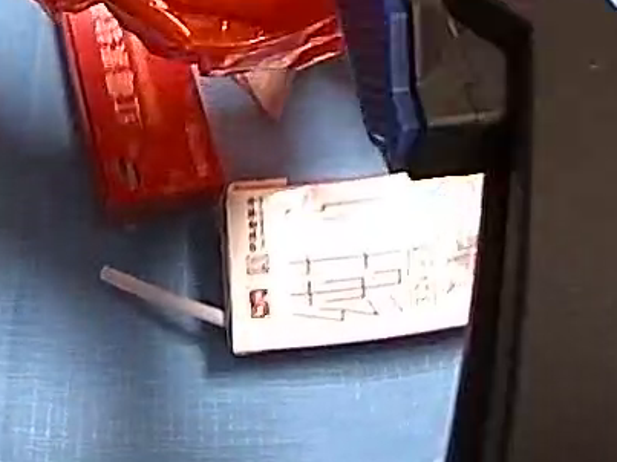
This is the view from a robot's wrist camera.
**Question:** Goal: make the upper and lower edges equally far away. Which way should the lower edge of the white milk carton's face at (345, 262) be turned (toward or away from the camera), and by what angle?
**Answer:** turn it 4 deg away from the camera

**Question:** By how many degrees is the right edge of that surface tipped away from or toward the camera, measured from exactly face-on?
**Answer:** 5 deg away

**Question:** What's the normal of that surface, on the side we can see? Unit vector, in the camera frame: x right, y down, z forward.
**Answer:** x=0.06, y=-0.11, z=-0.99

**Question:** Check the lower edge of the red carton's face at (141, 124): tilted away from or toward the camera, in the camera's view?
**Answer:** toward

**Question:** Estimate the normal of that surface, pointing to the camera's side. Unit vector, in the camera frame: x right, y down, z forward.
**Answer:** x=0.22, y=-0.29, z=-0.93

